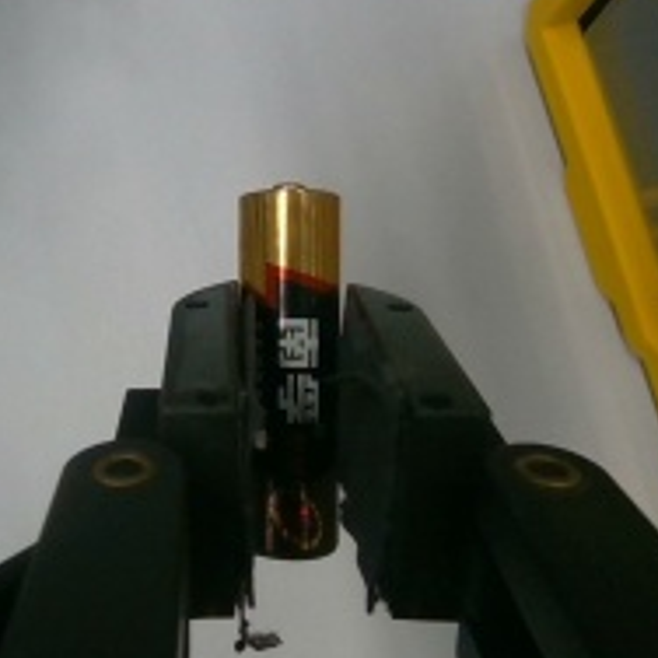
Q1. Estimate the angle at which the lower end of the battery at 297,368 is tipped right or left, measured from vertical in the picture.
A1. 1 deg left

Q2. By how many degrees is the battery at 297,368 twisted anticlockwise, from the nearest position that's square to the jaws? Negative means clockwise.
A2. -1

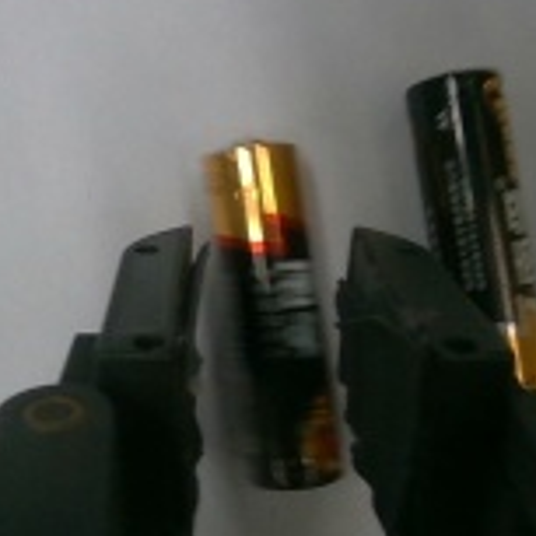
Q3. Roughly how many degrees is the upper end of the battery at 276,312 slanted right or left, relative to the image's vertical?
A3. 9 deg left

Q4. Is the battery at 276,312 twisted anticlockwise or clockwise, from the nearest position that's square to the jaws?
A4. anticlockwise

